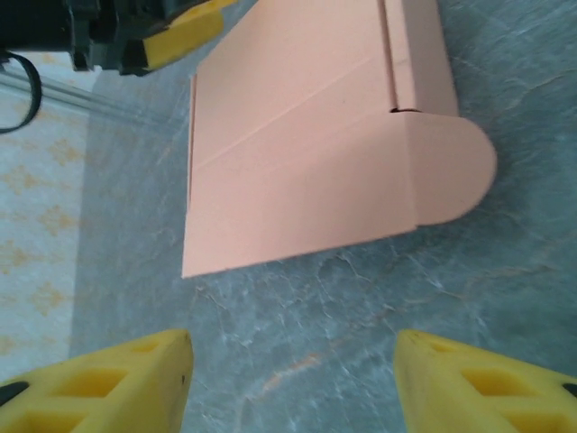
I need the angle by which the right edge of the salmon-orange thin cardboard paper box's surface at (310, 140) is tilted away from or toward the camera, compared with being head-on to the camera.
Toward by 47°.
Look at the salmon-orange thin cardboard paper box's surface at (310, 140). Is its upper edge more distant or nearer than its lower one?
More distant.
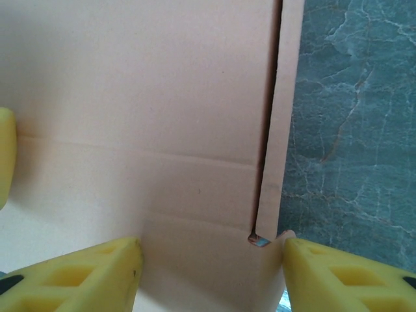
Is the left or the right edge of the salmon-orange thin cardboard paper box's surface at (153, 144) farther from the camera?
Left.
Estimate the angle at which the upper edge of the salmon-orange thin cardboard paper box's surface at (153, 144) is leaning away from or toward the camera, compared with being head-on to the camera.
Toward by 1°.
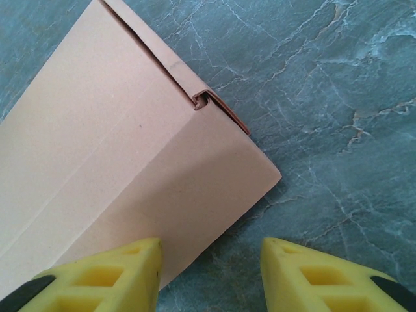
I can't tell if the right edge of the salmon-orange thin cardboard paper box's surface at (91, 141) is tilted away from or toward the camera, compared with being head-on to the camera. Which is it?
Toward.
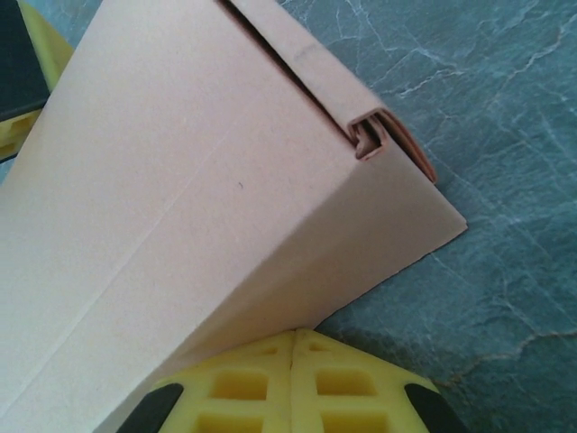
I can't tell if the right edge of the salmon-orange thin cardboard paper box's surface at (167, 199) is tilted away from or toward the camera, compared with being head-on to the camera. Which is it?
Toward.
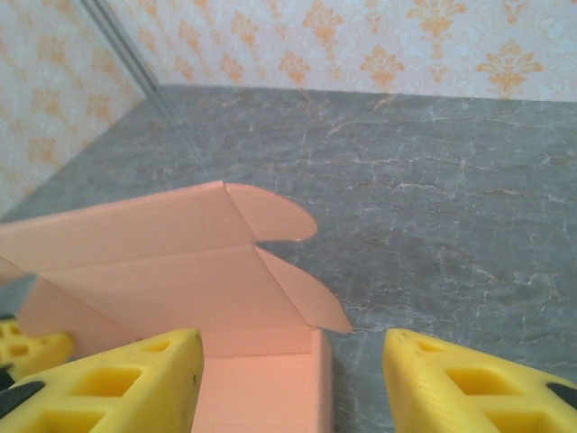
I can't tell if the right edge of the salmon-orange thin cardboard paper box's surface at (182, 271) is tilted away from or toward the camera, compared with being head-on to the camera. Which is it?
Toward.
